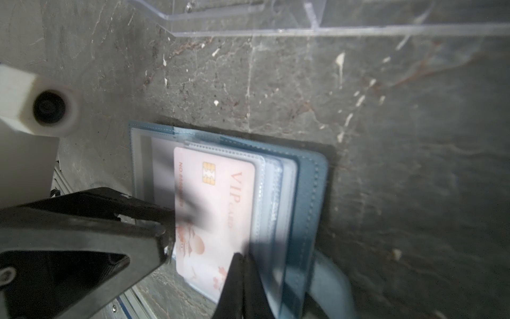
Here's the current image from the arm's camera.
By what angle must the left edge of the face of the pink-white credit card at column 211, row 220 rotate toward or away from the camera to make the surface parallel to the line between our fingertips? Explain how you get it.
Normal (right, down, forward): [-0.45, 0.14, -0.88]
Line between the fingertips: [1.00, 0.00, 0.07]
Result: Turn it toward the camera by 30°
